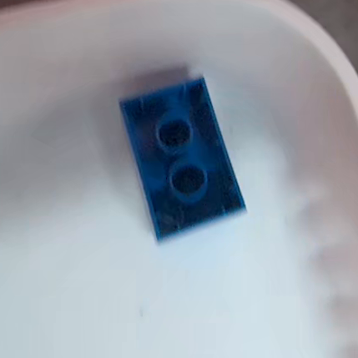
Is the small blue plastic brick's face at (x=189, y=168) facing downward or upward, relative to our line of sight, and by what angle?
upward by 8°
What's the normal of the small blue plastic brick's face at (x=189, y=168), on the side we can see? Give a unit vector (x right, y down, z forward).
[-0.02, -0.12, -0.99]
